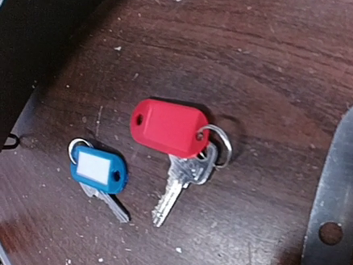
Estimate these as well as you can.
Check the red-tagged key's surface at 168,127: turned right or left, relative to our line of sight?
left
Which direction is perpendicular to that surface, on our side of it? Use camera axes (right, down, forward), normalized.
(-0.65, -0.10, -0.75)
